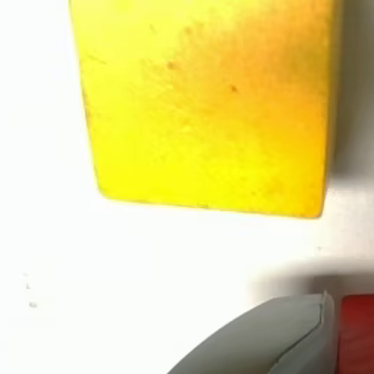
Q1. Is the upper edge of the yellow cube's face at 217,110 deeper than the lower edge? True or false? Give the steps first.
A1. Normal (right, down, forward): [-0.27, 0.27, -0.92]
Result: False

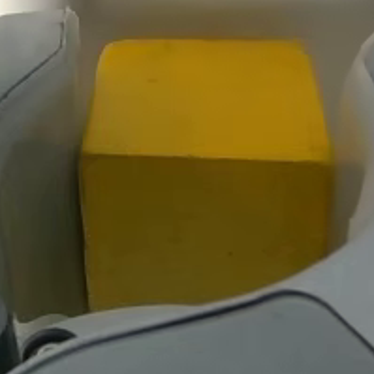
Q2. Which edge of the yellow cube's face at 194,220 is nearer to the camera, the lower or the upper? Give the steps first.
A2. Normal (right, down, forward): [-0.01, 0.57, -0.82]
Result: Upper

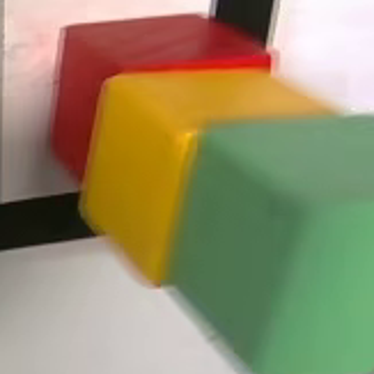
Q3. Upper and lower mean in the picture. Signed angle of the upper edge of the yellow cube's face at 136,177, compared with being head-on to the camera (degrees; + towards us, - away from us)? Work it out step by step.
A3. Normal (right, down, forward): [-0.89, 0.02, -0.46]
Result: 3

